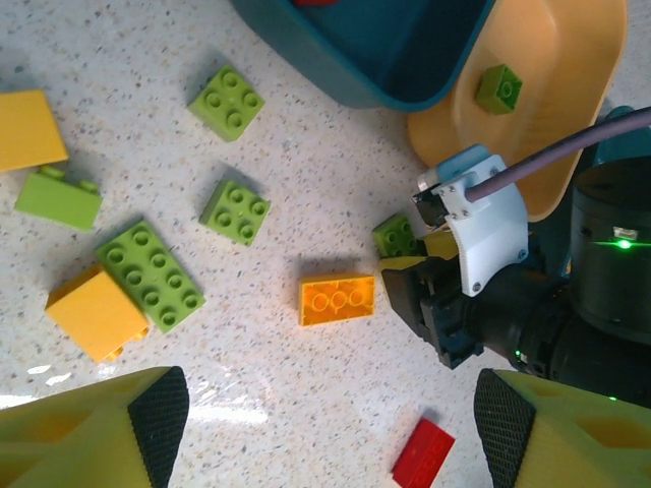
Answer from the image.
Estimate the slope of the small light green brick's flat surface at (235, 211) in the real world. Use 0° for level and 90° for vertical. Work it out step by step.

Normal (right, down, forward): [0.52, 0.12, -0.85]
Up: [0.52, 0.13, -0.85]
Result: 1 degree

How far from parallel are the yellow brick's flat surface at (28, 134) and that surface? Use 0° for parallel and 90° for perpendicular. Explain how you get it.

Normal (right, down, forward): [0.51, 0.13, -0.85]
Other normal: [0.52, 0.12, -0.85]
Result: 1 degree

